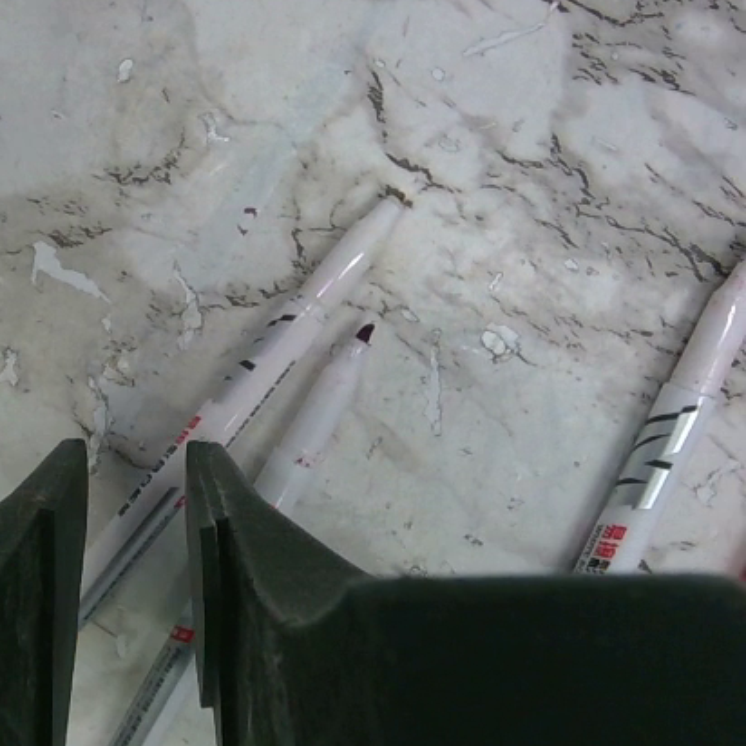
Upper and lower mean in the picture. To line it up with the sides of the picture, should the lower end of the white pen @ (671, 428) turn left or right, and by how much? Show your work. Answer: Ends: lower (601, 583); upper (745, 261)
Result: turn it 24° right
